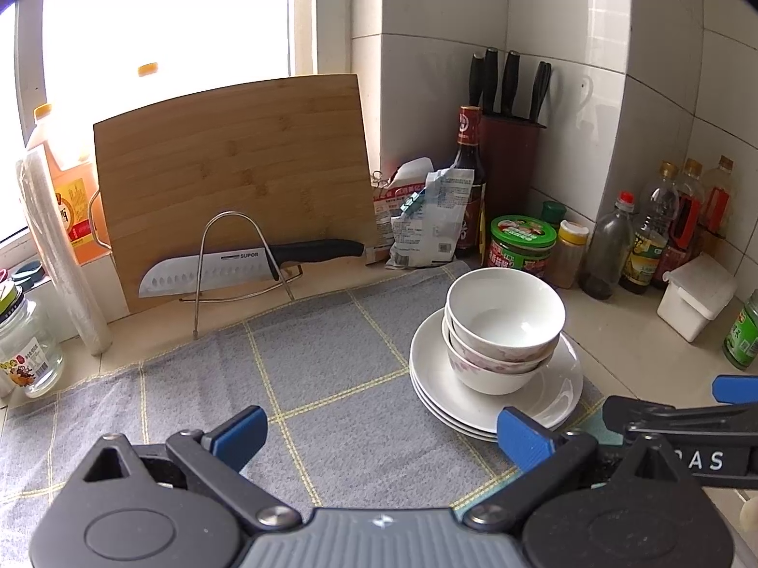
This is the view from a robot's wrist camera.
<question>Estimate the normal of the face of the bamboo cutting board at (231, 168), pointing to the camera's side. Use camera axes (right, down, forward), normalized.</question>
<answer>(0.43, 0.21, -0.88)</answer>
